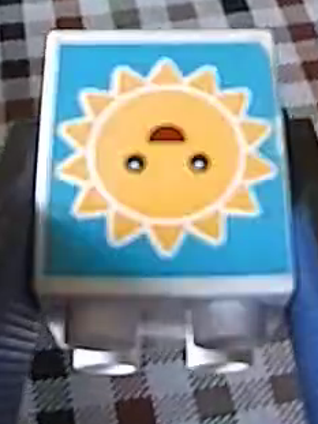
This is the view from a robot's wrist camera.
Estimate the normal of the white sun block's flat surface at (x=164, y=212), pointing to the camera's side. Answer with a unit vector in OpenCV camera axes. (0.02, -0.35, -0.94)
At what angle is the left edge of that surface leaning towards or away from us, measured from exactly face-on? Towards us by 1°
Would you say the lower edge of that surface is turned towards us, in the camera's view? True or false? True
